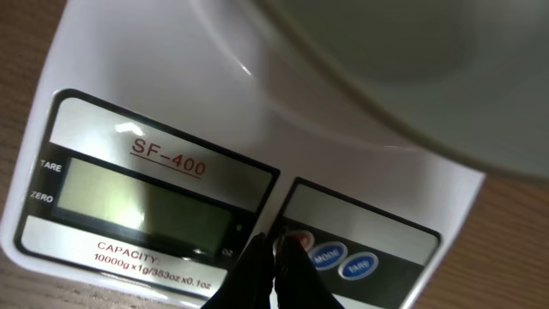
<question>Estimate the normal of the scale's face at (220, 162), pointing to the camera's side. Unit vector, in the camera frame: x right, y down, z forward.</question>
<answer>x=0.16, y=0.25, z=-0.96</answer>
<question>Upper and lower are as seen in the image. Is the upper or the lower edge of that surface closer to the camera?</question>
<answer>Upper</answer>
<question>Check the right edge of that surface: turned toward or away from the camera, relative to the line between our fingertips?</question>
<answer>Away</answer>
